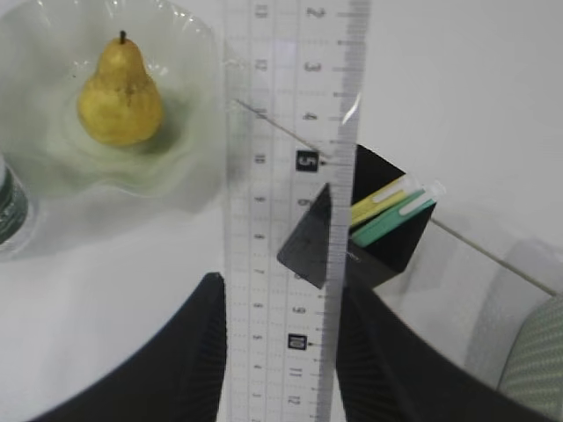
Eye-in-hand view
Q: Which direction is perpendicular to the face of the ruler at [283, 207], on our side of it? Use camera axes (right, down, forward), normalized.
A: x=-0.09, y=0.41, z=-0.91
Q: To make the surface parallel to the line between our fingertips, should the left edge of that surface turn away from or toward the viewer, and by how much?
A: turn it 7 deg toward the viewer
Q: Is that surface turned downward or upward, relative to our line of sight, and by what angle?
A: 24 deg downward
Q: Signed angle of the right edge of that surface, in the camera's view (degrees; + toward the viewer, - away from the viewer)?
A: 5
